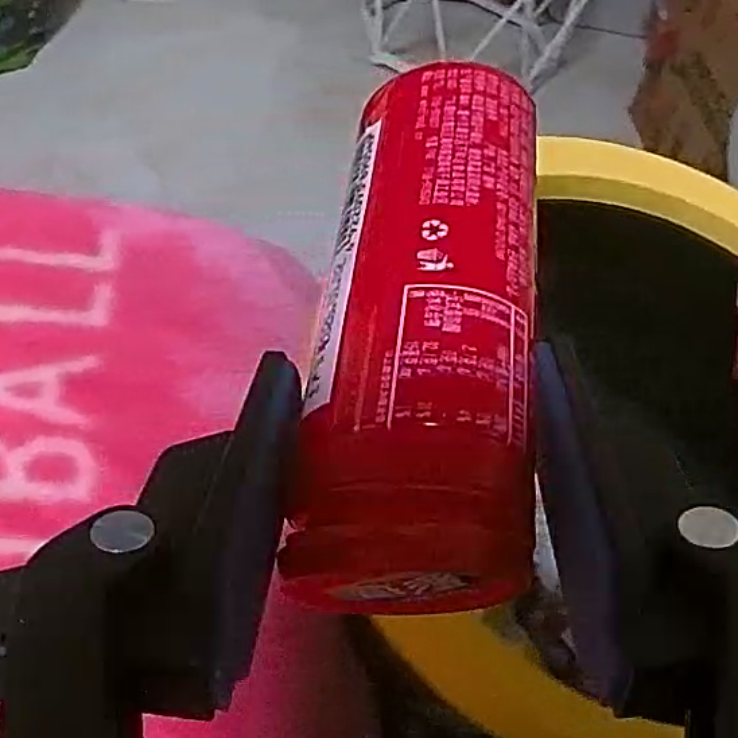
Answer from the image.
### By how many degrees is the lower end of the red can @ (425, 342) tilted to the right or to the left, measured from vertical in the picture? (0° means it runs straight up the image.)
6° to the left

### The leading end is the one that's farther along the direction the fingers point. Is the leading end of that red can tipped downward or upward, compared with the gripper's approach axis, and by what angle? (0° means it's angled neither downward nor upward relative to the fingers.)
33° upward

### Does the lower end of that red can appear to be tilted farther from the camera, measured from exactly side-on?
no

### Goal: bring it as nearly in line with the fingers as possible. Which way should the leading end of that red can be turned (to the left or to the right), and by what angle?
turn it 7° to the left

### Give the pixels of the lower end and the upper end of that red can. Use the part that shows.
(396, 621) and (451, 60)

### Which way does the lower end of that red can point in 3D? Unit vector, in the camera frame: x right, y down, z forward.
(-0.12, 0.88, -0.47)

